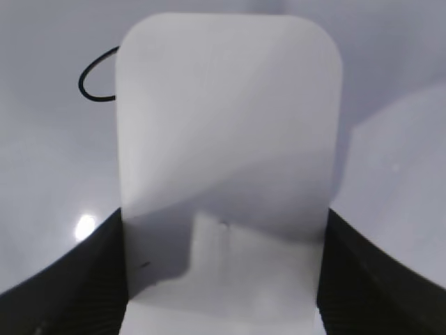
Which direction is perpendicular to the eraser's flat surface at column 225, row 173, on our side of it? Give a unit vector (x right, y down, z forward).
[-0.01, 0.29, -0.96]
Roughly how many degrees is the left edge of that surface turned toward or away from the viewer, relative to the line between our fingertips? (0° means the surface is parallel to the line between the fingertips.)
away by 2 degrees
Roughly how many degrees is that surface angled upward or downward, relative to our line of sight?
down by 18 degrees
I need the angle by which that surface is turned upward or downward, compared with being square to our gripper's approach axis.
up by 10 degrees
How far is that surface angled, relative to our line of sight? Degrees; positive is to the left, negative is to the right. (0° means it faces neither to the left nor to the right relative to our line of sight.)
0
